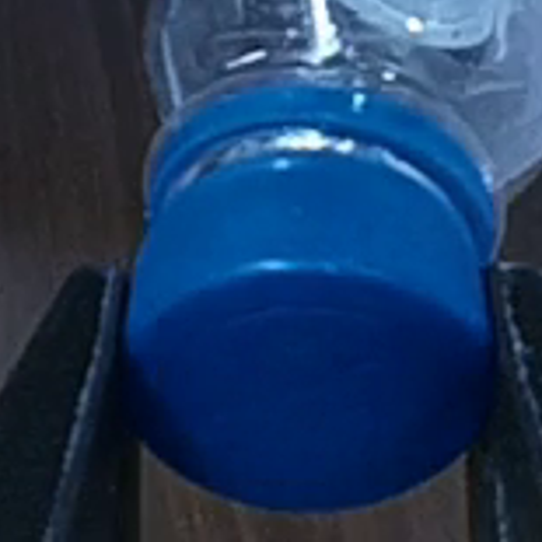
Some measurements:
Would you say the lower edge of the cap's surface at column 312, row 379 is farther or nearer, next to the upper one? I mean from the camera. farther
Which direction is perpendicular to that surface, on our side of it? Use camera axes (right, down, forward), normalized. (-0.02, 0.60, -0.80)
